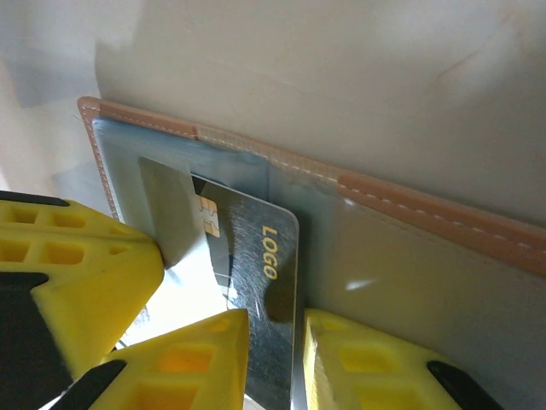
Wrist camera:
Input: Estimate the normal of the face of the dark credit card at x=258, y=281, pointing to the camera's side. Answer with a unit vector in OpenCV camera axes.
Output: x=-0.57, y=0.38, z=-0.73
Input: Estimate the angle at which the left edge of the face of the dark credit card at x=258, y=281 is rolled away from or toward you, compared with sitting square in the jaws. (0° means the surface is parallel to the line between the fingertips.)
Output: 35° away from me
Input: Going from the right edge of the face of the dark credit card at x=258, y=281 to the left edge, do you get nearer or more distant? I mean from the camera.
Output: More distant
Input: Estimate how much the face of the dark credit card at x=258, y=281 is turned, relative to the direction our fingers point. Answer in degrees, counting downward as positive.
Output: 1
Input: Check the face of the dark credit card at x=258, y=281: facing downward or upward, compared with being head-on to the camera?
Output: Downward
